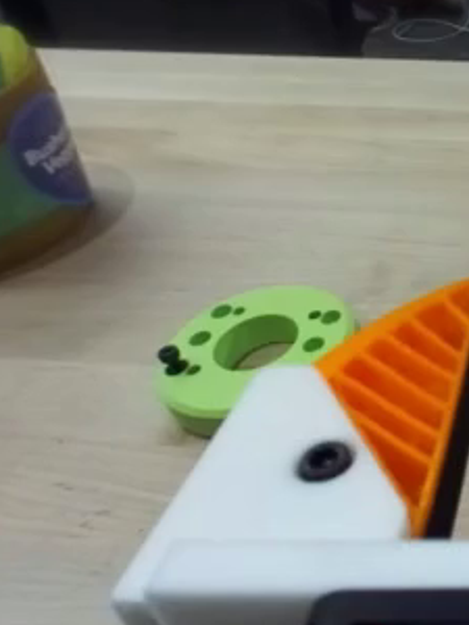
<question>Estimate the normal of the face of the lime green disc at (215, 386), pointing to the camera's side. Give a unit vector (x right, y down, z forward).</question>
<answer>x=-0.33, y=-0.73, z=-0.59</answer>
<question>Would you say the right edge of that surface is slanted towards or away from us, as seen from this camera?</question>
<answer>Towards.</answer>
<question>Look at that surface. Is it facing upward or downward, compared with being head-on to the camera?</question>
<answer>Up.</answer>
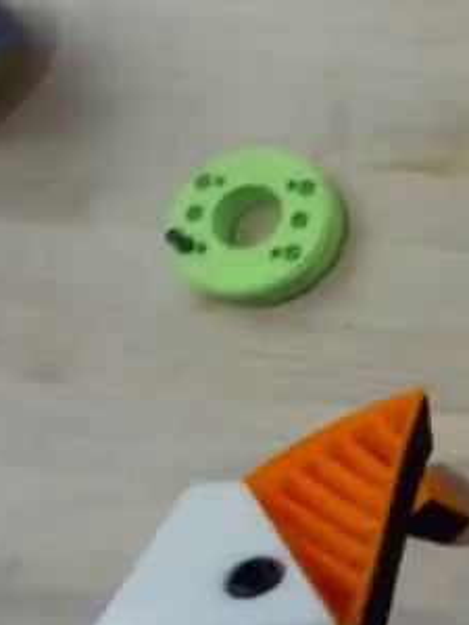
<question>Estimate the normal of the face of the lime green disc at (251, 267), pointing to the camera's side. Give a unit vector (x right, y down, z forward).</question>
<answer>x=-0.45, y=-0.36, z=-0.81</answer>
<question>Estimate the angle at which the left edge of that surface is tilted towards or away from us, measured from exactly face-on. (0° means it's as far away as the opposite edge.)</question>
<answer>28° away.</answer>
